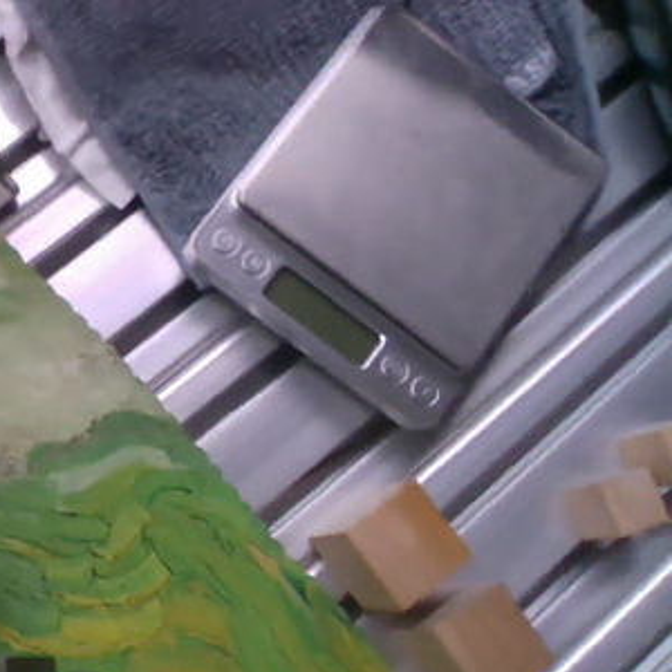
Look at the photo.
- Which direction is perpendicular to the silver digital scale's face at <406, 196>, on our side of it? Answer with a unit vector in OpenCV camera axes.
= (0.39, -0.23, -0.89)
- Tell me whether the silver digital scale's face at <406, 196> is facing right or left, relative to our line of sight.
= right
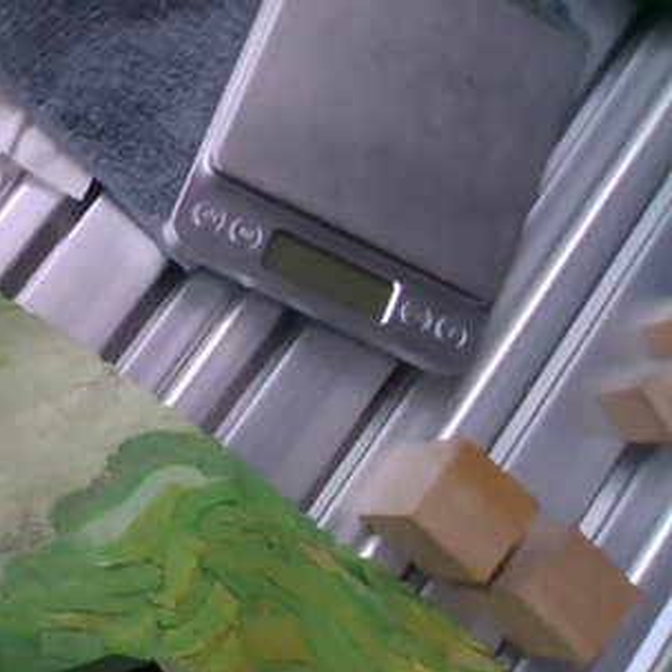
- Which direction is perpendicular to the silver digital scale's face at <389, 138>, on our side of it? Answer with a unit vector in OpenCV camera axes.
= (0.45, -0.14, -0.88)
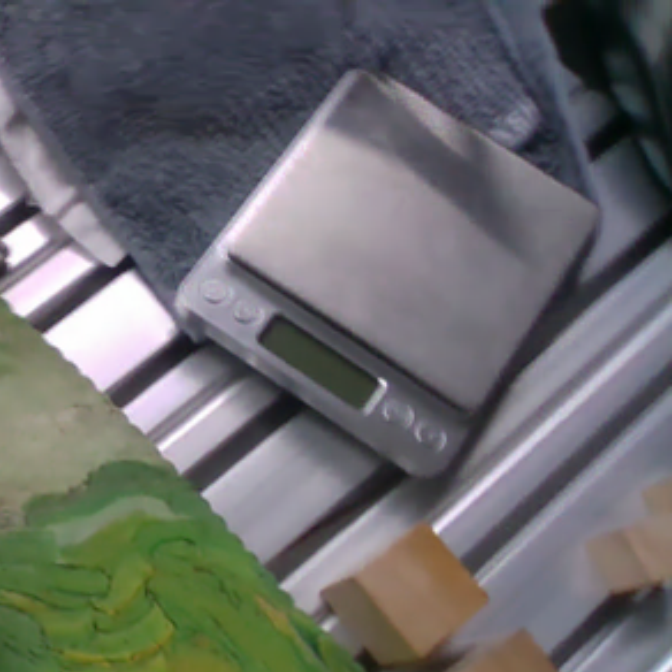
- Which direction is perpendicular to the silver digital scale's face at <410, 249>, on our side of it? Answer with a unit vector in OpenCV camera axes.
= (0.34, -0.38, -0.86)
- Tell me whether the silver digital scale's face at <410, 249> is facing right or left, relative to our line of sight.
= right
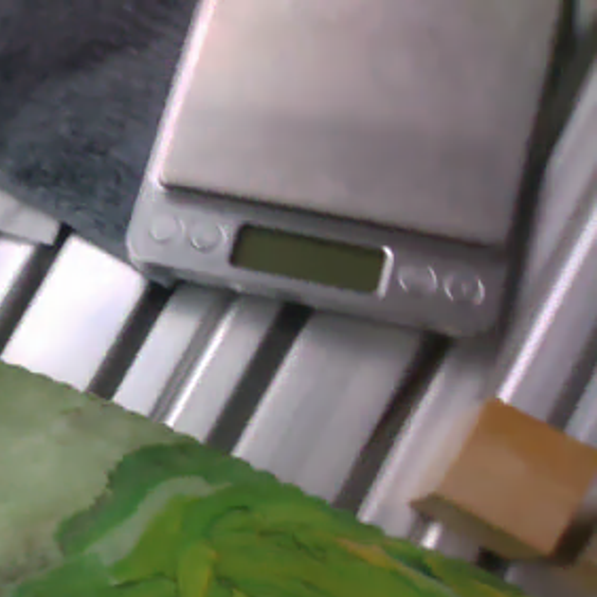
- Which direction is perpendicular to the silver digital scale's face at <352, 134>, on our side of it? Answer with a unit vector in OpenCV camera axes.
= (0.12, -0.32, -0.94)
